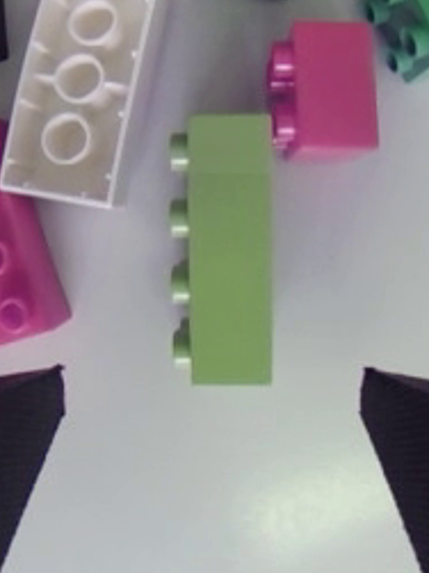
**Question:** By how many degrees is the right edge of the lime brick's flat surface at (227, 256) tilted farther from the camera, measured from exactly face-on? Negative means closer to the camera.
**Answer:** -1

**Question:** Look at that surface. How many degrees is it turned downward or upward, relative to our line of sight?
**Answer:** 5 deg down

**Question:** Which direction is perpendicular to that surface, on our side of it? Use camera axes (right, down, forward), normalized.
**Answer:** [-0.03, 0.14, -0.99]

